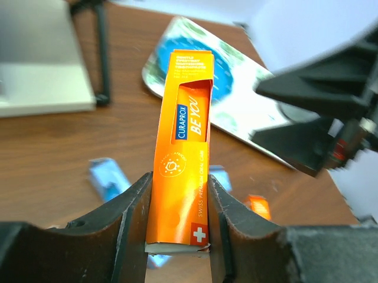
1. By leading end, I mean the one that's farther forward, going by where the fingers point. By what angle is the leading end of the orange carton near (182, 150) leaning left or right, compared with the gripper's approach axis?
2 deg right
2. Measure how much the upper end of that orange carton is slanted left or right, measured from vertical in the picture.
3 deg right
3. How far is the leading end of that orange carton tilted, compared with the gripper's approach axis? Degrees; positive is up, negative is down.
8
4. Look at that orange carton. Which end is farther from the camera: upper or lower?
upper
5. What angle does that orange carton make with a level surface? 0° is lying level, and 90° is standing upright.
3 deg
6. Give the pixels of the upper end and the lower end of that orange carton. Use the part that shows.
(188, 49) and (176, 255)
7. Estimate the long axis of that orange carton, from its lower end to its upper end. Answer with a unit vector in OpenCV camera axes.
x=0.03, y=-0.82, z=0.57
